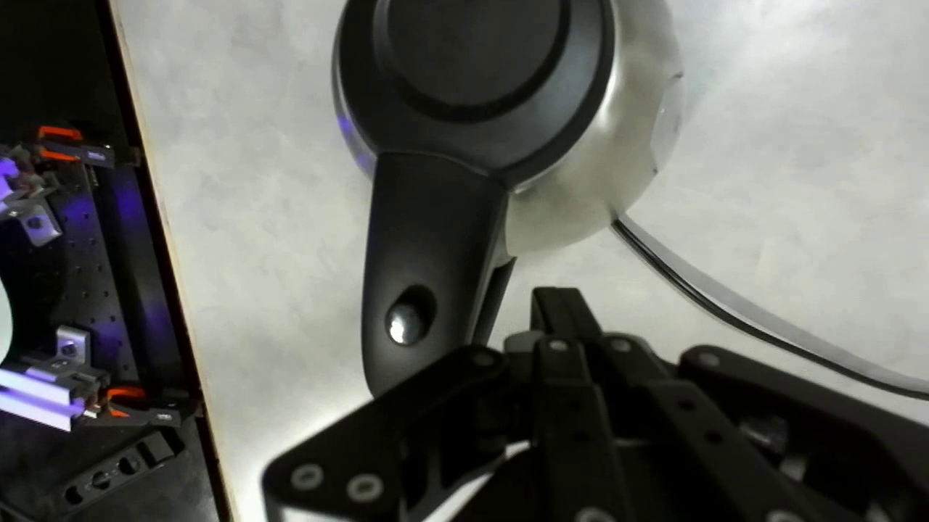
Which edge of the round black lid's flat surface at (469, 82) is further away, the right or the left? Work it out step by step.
Normal (right, down, forward): [-0.22, 0.03, -0.98]
Result: Left.
